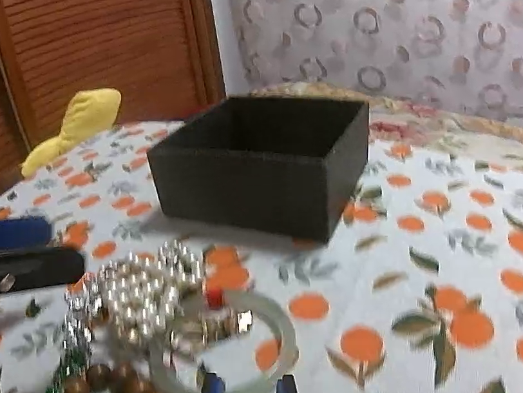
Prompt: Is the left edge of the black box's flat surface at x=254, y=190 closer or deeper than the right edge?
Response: deeper

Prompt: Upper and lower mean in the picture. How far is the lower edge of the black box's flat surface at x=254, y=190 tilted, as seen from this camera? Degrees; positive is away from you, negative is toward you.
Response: 33

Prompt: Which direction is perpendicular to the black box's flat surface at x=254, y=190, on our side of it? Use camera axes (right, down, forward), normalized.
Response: x=-0.40, y=0.50, z=-0.76

